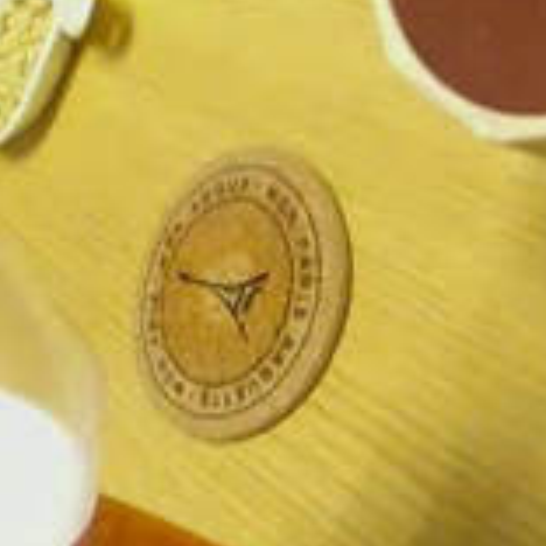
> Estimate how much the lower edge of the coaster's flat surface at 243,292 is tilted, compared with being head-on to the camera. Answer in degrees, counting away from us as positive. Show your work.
Normal (right, down, forward): (-0.69, -0.15, -0.70)
Result: -11
